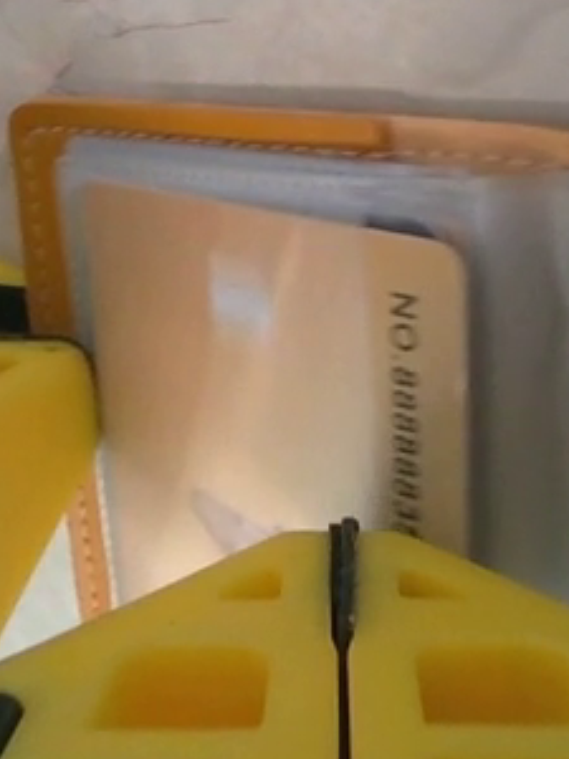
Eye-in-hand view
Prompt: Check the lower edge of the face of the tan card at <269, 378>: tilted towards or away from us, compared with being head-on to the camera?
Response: Away

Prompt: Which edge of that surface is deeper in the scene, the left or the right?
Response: Left

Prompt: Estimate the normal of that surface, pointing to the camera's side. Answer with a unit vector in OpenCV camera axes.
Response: x=-0.66, y=0.35, z=-0.67

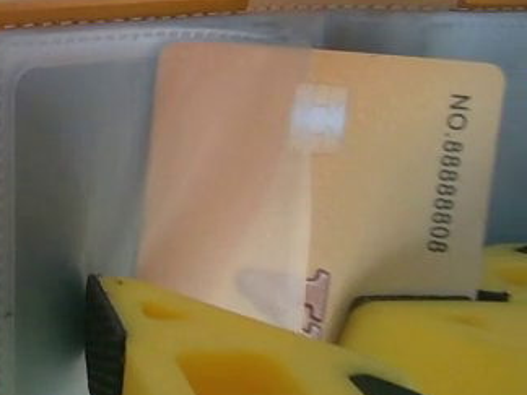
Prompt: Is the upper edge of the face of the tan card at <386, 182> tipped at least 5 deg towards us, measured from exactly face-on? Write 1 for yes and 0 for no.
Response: 1

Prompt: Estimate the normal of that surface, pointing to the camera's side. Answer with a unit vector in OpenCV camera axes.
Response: x=0.25, y=0.30, z=-0.92

